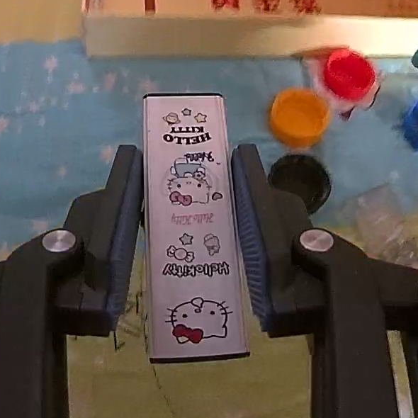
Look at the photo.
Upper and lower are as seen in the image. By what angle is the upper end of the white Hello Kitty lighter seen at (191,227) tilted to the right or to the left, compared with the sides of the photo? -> to the left by 2 degrees
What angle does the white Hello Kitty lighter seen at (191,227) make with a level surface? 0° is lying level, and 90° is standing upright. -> 8 degrees
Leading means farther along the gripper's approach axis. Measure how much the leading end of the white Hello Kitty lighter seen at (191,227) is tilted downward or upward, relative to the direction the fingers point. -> upward by 40 degrees
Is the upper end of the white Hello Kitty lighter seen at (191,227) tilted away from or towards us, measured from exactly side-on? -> away from us
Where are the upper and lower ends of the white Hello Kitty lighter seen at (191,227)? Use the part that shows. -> (186,93) and (197,360)
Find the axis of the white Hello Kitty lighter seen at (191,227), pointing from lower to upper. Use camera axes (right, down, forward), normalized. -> x=-0.06, y=-0.97, z=0.23
